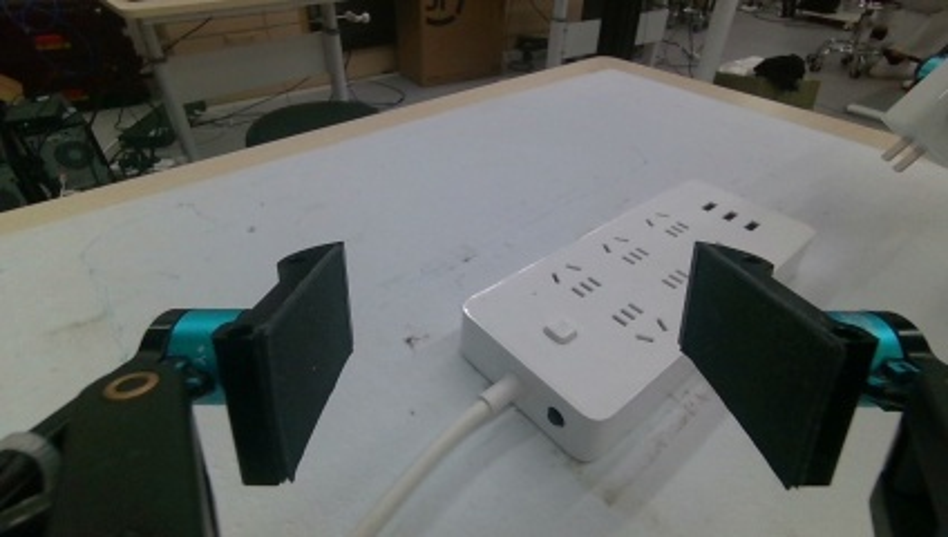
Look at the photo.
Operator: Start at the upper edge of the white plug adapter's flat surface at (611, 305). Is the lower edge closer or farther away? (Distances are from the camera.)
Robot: closer
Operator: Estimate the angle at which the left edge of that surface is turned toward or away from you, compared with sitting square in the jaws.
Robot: 2 degrees toward
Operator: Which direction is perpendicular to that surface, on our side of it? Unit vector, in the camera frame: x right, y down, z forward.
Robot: x=0.03, y=-0.78, z=-0.62
